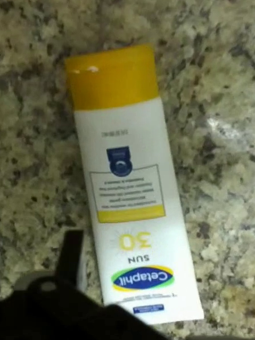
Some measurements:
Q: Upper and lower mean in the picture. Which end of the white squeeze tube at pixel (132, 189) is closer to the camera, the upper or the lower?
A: upper
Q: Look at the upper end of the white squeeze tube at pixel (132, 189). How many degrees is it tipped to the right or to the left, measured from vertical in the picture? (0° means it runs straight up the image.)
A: left by 10 degrees
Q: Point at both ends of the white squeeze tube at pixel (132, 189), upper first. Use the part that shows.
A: (108, 49) and (156, 327)
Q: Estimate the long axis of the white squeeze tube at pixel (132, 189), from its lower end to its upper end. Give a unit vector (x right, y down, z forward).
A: (-0.16, -0.93, -0.34)
